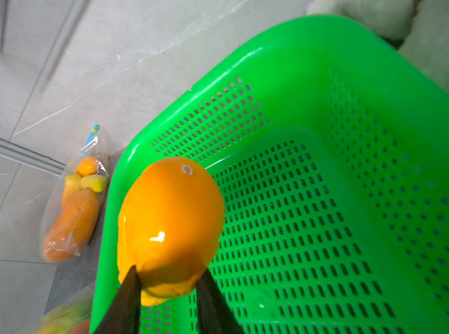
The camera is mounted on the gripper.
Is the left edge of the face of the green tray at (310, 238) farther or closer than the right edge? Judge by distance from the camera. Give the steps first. Normal (right, down, forward): x=-0.47, y=-0.37, z=-0.80
Result: Farther
